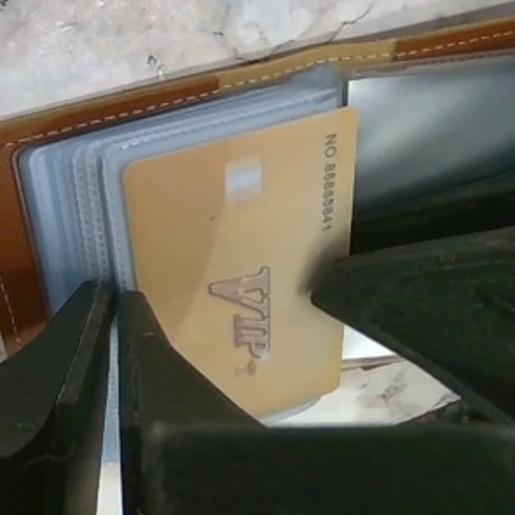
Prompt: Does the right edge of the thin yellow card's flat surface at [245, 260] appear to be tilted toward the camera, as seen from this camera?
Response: No.

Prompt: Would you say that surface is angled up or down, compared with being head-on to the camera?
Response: Down.

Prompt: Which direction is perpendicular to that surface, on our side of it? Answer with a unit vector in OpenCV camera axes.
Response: [0.45, 0.48, -0.75]

